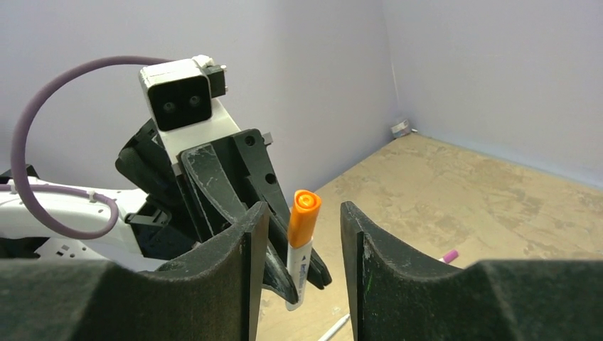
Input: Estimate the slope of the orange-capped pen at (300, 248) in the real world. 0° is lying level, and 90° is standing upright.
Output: 67°
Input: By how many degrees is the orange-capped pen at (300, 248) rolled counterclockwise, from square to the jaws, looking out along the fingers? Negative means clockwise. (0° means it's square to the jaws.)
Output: -3
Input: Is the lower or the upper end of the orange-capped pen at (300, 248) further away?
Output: Lower
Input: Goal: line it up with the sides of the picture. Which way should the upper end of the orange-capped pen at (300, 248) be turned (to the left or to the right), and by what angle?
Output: Turn it left by 3°
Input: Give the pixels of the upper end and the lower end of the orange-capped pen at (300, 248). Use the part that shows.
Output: (304, 189) and (296, 310)
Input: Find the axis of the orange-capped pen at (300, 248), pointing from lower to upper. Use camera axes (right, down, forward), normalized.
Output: (0.04, -0.76, -0.65)
